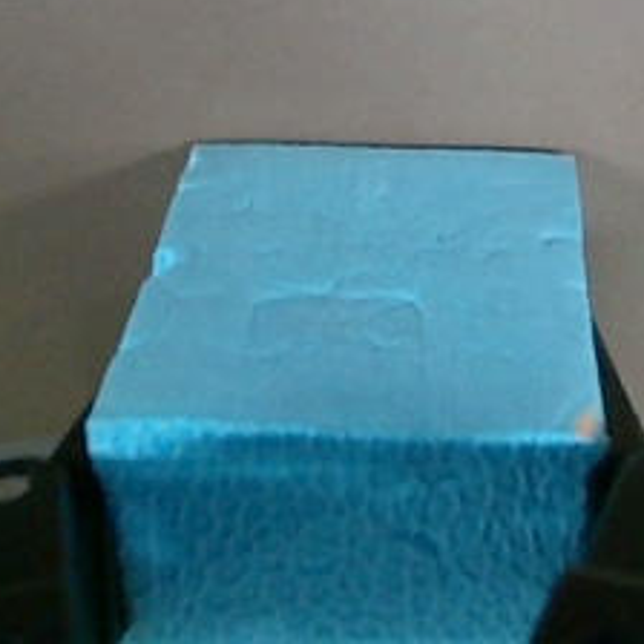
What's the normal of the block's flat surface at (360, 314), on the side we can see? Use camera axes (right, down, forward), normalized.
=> [0.02, -0.78, -0.63]
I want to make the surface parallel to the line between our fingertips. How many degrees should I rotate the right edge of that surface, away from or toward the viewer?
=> Turn it 5° toward the viewer.
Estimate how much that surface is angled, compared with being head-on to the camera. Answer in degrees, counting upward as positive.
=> 51
